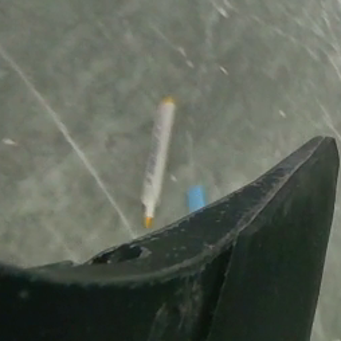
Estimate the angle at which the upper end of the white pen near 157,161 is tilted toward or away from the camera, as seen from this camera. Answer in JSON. {"direction": "away", "degrees": 33}
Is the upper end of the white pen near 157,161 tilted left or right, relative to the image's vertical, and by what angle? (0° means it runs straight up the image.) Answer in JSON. {"direction": "right", "degrees": 10}
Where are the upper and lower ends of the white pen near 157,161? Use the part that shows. 168,97 and 145,227
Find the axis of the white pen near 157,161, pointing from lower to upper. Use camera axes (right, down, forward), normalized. x=0.10, y=-0.84, z=0.53
